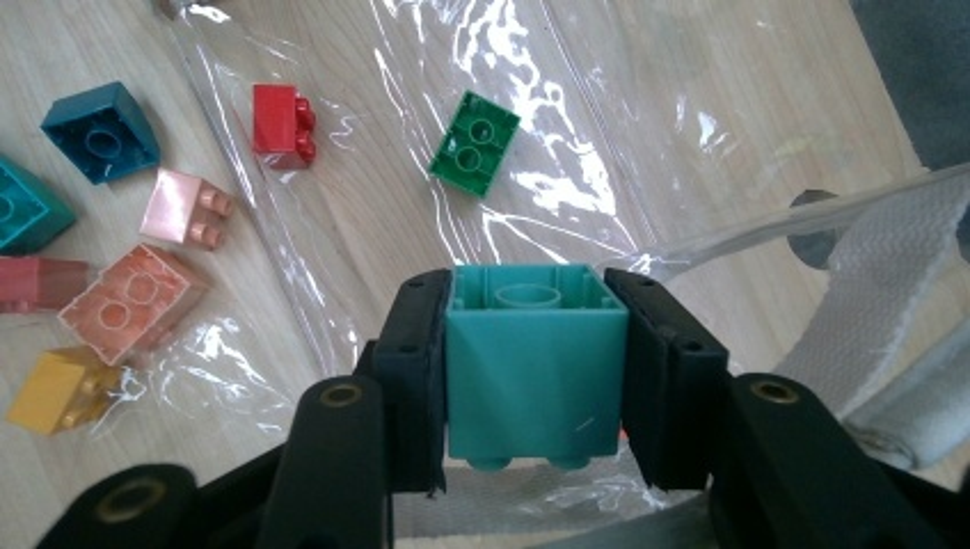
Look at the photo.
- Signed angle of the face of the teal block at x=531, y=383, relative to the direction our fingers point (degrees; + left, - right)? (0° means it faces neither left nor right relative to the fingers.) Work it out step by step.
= Normal (right, down, forward): [0.03, 0.20, -0.98]
Fingers: [-0.01, -0.31, 0.95]
Result: -1
